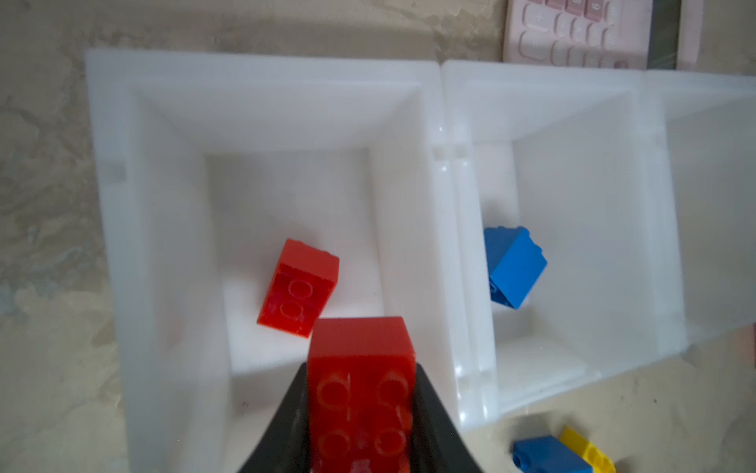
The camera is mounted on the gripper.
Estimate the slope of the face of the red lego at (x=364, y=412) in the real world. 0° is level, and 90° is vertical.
13°
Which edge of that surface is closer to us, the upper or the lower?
The upper edge
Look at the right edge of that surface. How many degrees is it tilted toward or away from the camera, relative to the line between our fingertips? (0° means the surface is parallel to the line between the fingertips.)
0°
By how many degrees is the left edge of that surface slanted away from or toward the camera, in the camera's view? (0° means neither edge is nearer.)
1° toward the camera
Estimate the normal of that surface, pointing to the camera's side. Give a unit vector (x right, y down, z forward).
[0.06, 0.11, -0.99]
